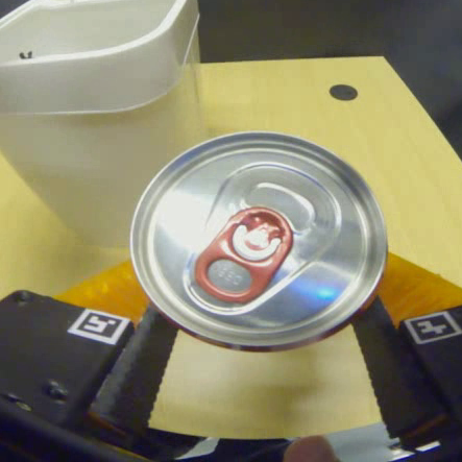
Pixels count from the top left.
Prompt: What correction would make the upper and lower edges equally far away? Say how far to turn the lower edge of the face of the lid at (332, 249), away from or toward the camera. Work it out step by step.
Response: Normal (right, down, forward): (-0.15, -0.13, -0.98)
Result: Turn it away from the camera by 4 degrees

